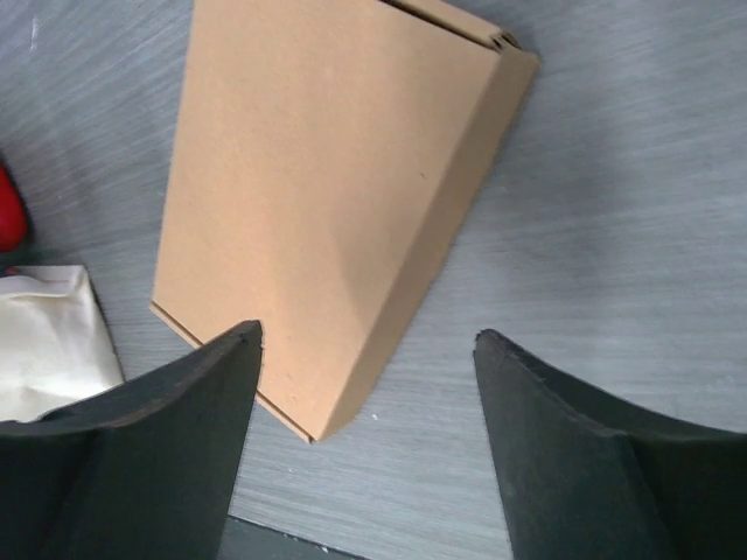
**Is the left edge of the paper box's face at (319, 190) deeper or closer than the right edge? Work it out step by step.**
Normal (right, down, forward): x=-0.50, y=0.29, z=-0.82
Result: Deeper.

